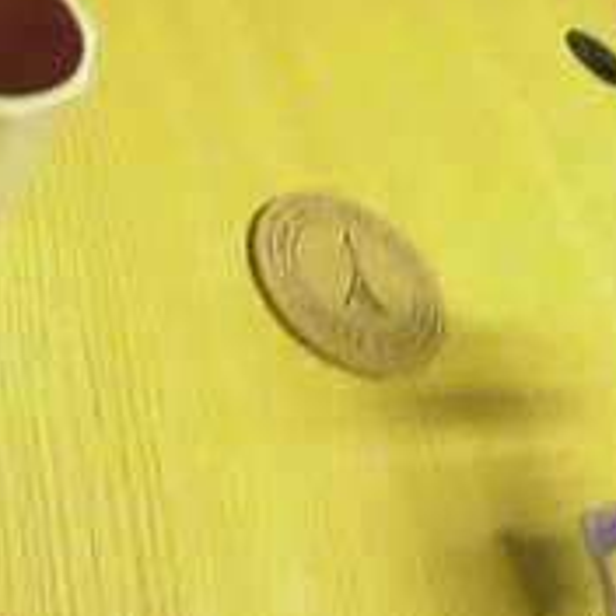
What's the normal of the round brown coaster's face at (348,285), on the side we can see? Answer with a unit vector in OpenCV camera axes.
(0.57, -0.50, -0.65)

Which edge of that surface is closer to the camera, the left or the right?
The left edge.

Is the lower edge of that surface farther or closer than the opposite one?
Closer.

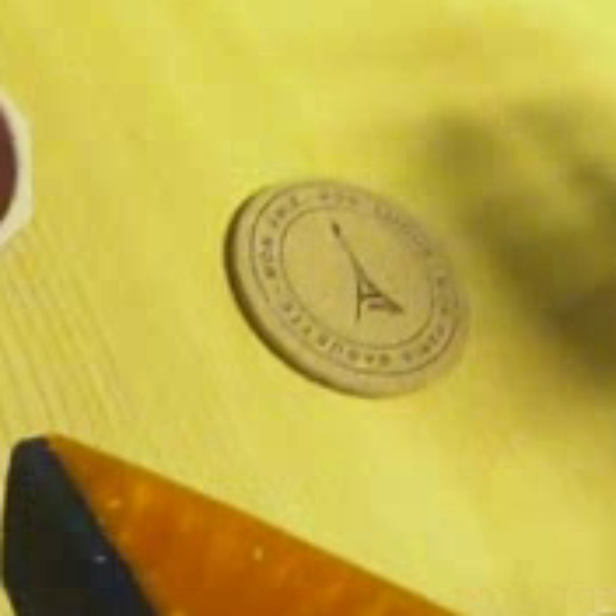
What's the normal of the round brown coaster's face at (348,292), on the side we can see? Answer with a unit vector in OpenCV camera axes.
(0.53, -0.48, -0.70)

